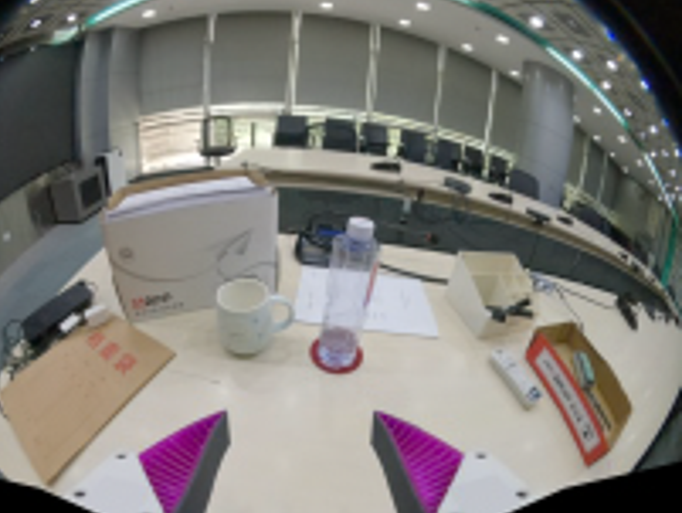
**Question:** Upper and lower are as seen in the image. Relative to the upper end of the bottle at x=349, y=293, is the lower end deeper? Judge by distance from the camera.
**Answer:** yes

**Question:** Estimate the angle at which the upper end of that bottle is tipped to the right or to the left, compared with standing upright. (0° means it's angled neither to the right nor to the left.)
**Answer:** 0 degrees

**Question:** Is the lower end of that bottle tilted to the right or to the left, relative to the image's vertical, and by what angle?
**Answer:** left by 11 degrees

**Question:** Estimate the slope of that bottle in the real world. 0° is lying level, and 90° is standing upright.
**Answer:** 86 degrees

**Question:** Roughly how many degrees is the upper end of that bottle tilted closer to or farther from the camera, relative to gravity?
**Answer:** farther by 4 degrees

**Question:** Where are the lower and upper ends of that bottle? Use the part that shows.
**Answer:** x=333, y=369 and x=363, y=218

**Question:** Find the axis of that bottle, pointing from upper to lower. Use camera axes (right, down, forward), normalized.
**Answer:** x=-0.15, y=0.90, z=0.40

